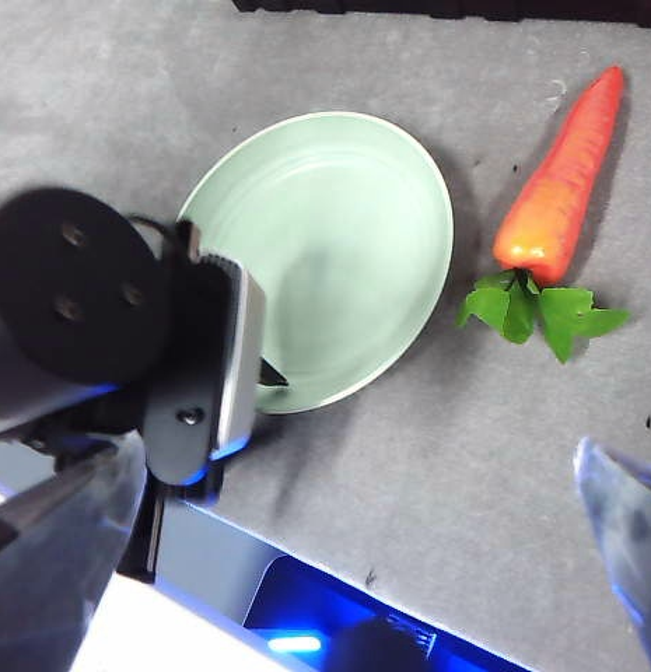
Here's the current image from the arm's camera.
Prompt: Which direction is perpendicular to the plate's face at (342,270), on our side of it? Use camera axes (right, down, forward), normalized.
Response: x=-0.42, y=-0.28, z=-0.86

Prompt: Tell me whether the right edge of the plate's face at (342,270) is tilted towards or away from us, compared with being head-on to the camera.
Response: Towards

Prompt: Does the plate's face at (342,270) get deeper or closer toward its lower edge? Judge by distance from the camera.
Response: Closer

